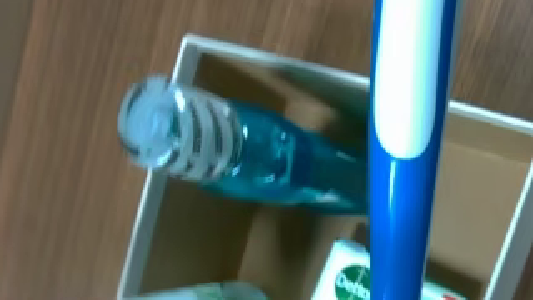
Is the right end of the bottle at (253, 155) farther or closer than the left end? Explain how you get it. Ends: right (371, 194); left (120, 111)
Axis, left to right (right, down, forward): x=0.71, y=0.23, z=0.66
Result: farther
